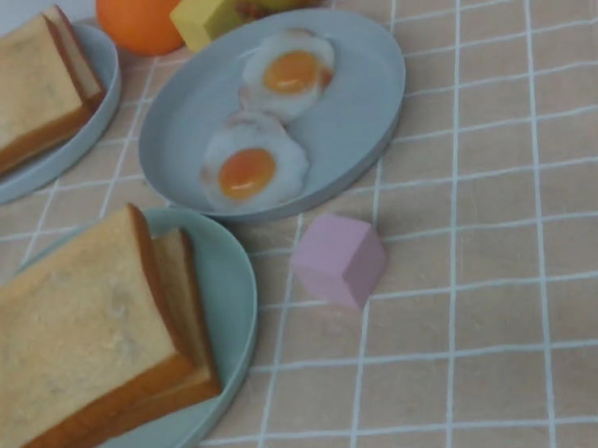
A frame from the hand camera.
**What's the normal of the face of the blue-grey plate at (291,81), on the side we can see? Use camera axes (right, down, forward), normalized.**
x=-0.30, y=-0.60, z=-0.74

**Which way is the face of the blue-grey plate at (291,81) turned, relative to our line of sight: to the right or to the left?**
To the left

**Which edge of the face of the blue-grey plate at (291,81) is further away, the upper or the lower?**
The upper edge

